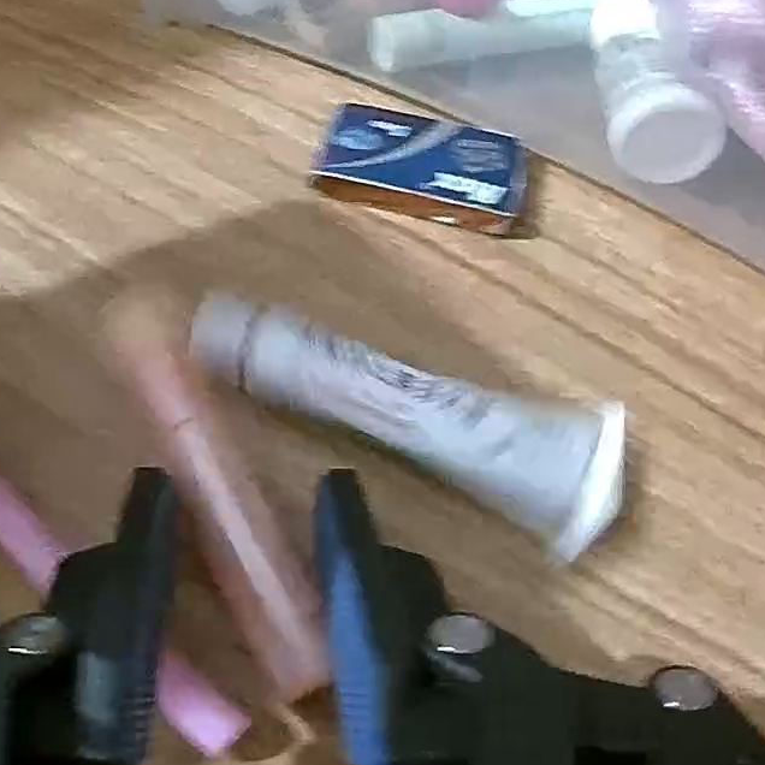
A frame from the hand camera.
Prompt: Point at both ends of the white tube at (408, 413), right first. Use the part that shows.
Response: (622, 503) and (193, 320)

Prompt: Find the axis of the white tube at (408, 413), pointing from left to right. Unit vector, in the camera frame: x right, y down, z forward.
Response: [0.91, 0.38, -0.16]

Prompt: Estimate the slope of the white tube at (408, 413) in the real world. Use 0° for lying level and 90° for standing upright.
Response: 1°

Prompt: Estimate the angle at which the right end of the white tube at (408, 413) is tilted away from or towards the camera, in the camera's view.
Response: Towards by 7°

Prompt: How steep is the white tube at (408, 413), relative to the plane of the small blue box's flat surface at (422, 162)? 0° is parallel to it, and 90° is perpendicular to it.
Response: 0°

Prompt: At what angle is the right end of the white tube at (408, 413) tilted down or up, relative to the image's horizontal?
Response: Down by 23°

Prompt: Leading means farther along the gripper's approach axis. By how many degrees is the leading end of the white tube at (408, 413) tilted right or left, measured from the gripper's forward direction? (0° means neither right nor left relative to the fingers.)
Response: Left by 62°

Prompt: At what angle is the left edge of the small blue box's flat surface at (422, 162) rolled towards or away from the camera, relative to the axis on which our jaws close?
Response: Away by 7°

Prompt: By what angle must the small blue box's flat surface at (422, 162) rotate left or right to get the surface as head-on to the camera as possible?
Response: Turn it left by 6°

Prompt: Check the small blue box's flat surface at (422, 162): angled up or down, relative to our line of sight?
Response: Up

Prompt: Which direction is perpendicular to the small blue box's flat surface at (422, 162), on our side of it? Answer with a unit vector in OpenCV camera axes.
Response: [0.05, -0.48, -0.88]

